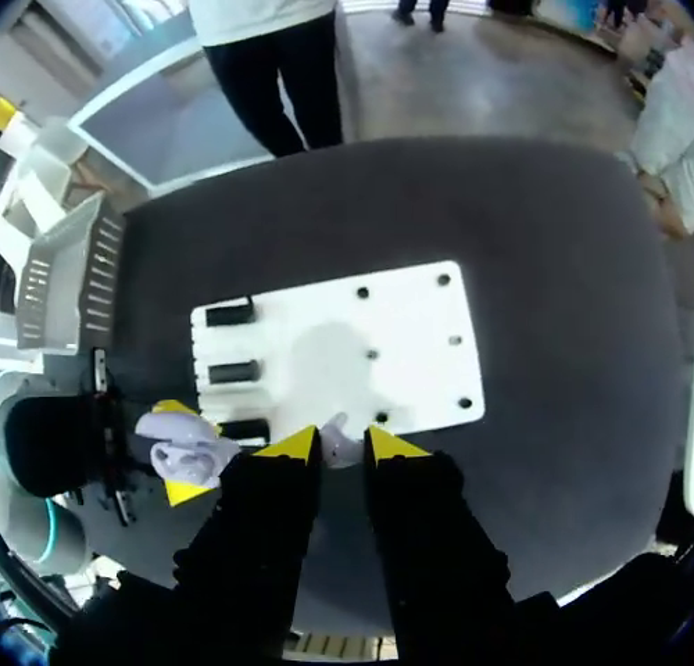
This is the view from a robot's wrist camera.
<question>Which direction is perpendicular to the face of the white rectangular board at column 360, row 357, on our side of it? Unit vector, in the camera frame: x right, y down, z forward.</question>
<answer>(-0.14, -0.09, -0.99)</answer>
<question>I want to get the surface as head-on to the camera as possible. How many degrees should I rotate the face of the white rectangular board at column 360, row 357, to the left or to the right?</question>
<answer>turn it 6° right</answer>
